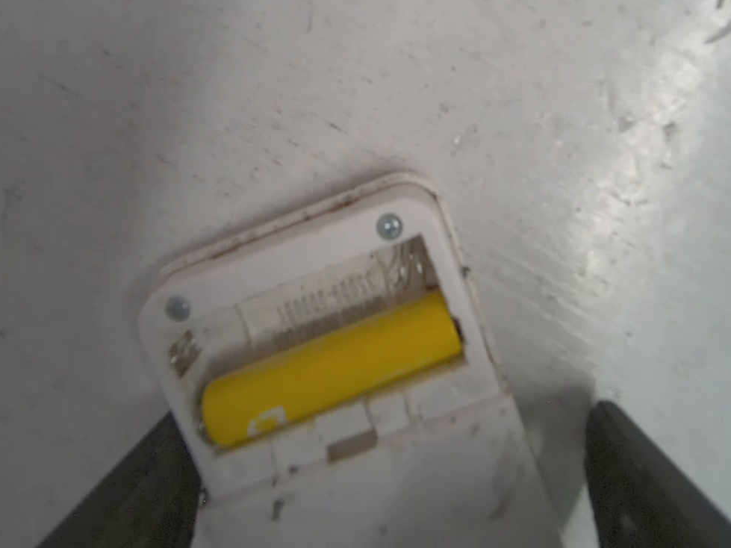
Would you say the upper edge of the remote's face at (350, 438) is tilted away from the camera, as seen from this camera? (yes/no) No.
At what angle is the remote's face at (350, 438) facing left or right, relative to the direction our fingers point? 3° left.
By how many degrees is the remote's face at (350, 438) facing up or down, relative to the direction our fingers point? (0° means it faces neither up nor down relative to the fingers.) 29° up.
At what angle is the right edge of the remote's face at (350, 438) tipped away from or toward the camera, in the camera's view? 6° toward.
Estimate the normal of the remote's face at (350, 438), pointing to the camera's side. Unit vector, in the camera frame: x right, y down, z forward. [-0.07, 0.20, -0.98]
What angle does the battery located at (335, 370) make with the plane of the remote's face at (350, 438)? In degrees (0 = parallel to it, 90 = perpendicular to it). 1°.
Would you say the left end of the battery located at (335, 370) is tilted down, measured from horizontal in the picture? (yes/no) Yes.
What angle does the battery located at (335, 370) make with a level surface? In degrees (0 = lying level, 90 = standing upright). 4°.
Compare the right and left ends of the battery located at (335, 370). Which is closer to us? Right.
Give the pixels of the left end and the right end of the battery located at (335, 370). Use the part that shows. (203, 427) and (454, 319)
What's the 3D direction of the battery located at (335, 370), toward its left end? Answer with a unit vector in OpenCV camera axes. [-0.92, 0.36, 0.13]
